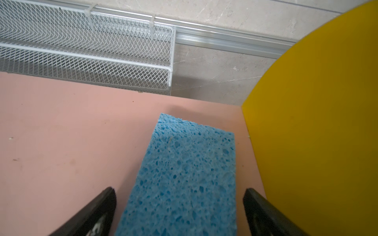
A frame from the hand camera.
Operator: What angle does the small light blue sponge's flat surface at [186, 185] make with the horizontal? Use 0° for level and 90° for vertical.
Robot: 2 degrees.
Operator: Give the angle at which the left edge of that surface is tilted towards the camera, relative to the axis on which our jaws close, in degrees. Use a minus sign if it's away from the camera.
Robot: 6
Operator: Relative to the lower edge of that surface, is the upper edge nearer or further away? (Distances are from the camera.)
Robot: Further away.
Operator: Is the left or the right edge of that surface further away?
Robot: Right.
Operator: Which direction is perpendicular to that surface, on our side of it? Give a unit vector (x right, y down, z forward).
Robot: x=0.16, y=-0.60, z=-0.78
